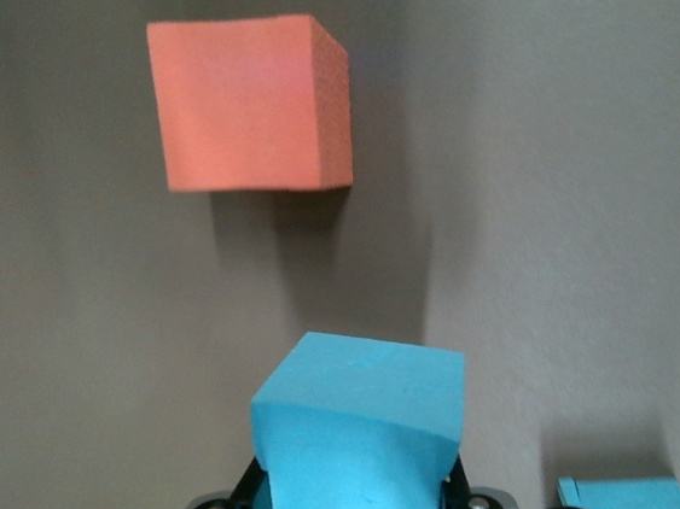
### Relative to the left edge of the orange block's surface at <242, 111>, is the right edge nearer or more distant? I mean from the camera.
nearer

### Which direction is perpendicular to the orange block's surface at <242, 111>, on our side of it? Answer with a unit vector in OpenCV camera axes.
x=-0.22, y=0.17, z=-0.96

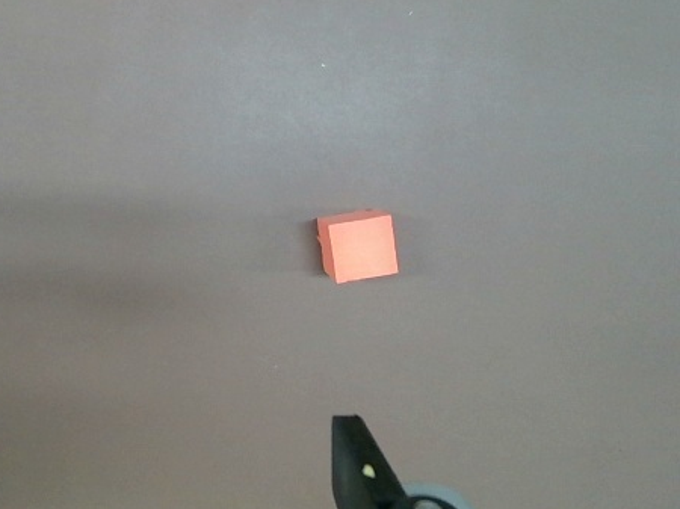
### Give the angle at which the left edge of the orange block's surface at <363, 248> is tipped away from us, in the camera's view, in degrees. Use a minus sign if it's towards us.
-14

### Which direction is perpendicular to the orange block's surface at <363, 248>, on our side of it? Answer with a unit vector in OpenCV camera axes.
x=0.20, y=0.19, z=-0.96

